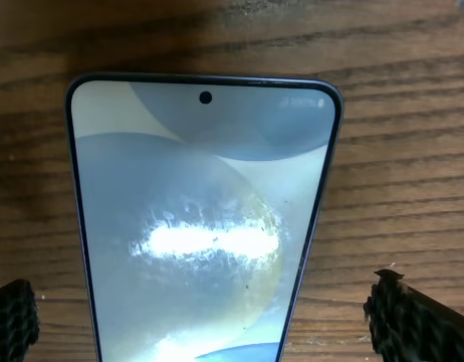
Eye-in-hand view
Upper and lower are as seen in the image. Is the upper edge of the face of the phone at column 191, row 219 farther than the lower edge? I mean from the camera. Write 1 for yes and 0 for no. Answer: 0
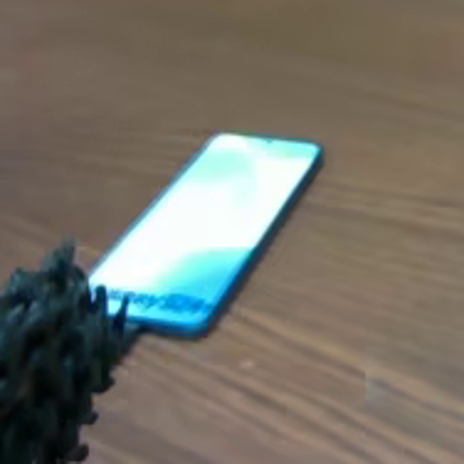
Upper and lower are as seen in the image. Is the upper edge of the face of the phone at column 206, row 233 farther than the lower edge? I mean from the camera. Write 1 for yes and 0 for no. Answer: 1
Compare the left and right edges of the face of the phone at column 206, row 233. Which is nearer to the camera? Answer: the right edge
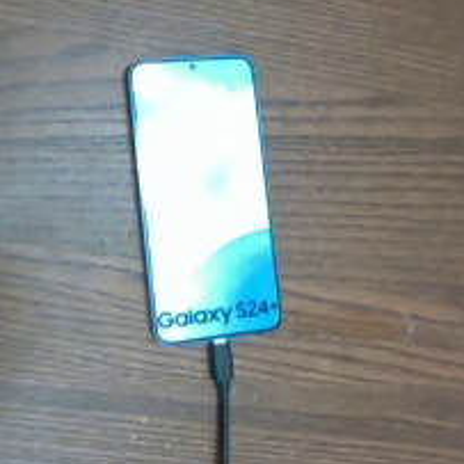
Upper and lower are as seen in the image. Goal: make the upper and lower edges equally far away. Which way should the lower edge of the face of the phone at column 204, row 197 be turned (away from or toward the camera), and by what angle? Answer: turn it away from the camera by 2°
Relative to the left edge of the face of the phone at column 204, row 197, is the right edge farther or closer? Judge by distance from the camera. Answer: farther
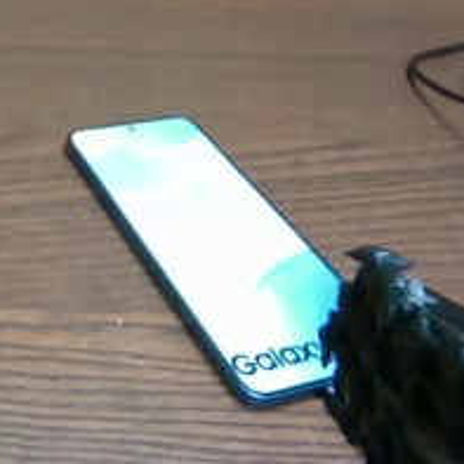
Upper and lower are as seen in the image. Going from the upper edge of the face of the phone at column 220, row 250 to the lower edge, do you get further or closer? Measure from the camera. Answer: closer
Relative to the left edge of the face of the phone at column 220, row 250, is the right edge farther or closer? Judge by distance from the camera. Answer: farther
